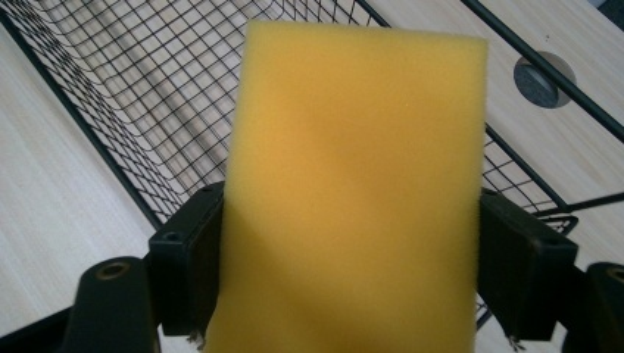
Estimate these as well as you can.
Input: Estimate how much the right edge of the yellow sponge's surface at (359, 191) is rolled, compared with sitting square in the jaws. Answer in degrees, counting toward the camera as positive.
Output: 1
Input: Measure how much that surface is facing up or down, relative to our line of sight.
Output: 0 degrees
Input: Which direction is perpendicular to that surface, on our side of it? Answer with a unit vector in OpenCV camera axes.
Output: x=-0.02, y=-0.05, z=-1.00
